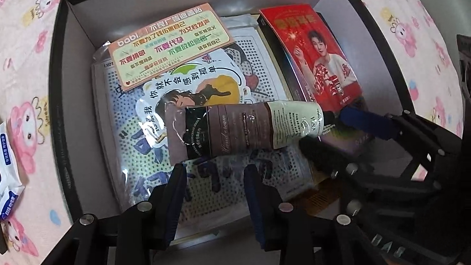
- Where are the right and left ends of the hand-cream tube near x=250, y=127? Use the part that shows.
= x=333, y=116 and x=166, y=138
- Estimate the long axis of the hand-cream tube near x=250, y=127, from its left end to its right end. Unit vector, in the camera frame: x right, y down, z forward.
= (0.98, -0.13, 0.15)
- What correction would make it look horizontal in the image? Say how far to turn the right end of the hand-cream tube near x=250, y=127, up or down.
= Turn it 8 degrees down
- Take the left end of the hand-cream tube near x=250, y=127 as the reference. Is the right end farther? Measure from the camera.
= Yes
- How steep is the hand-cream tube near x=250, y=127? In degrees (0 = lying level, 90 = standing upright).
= 7 degrees
